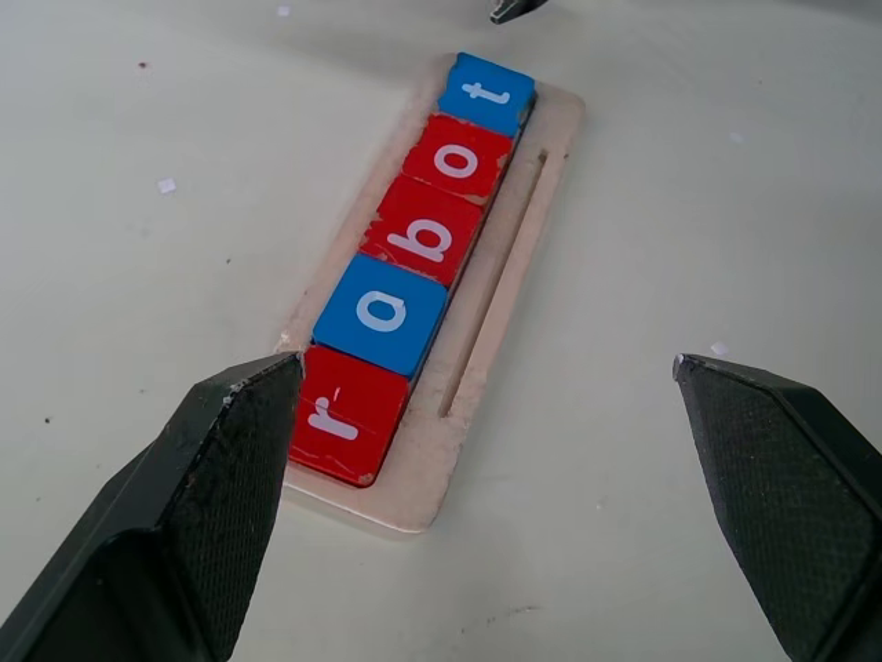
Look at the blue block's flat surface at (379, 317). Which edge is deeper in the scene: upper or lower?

Upper

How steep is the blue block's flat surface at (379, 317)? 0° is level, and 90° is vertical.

3°

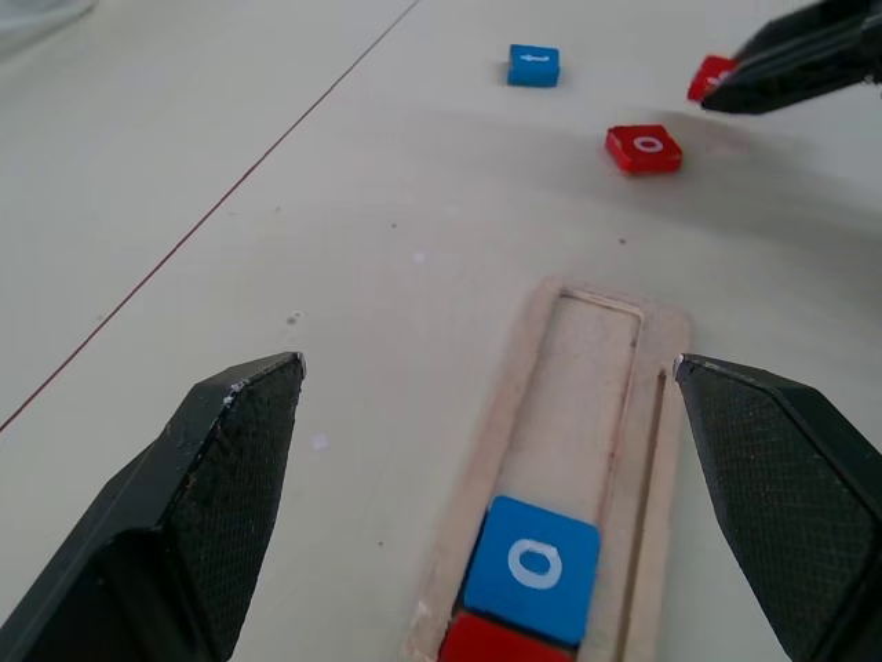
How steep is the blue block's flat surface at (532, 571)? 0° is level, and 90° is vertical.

1°

